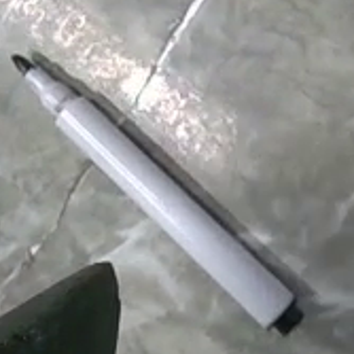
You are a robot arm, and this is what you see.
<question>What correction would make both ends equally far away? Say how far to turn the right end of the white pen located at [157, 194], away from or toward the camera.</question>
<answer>turn it 8 deg away from the camera</answer>
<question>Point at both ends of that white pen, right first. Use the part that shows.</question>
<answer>[295, 326] and [13, 56]</answer>
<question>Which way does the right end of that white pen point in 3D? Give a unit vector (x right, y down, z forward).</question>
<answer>x=0.71, y=0.69, z=-0.13</answer>
